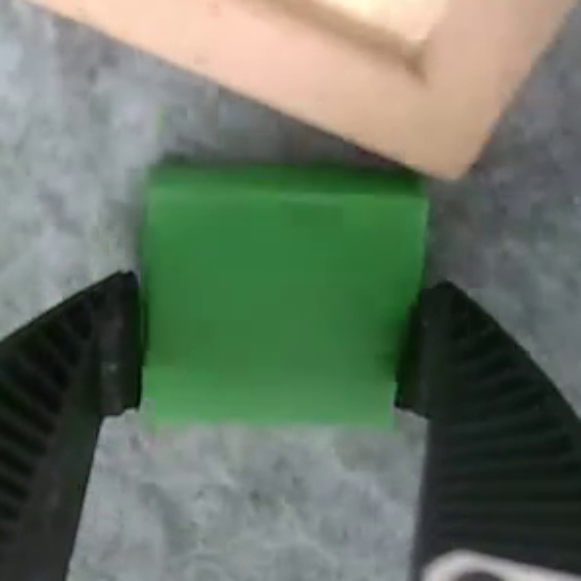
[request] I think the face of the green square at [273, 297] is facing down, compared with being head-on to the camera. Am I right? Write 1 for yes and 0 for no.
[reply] 1
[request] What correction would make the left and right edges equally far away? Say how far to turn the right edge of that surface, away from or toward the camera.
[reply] Turn it toward the camera by 3°.
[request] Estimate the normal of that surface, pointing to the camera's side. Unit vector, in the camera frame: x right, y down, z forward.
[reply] x=0.06, y=0.51, z=-0.86
